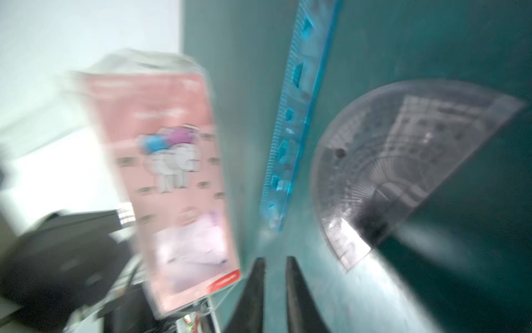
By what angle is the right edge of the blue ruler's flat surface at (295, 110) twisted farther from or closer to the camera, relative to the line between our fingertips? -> closer to the camera by 54 deg
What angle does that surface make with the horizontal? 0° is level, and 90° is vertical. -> 0 deg
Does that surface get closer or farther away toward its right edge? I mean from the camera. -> closer
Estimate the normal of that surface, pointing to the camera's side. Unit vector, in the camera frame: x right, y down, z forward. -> (-0.82, 0.05, -0.57)
